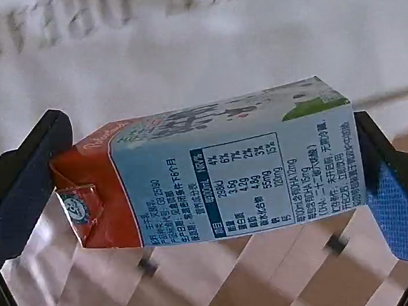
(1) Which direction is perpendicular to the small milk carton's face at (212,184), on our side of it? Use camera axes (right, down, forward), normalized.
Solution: [-0.09, 0.34, -0.94]
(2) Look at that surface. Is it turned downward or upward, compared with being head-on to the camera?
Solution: Down.
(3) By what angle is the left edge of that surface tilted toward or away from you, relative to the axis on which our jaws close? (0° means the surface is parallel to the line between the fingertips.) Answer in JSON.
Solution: {"direction": "away", "degrees": 5}
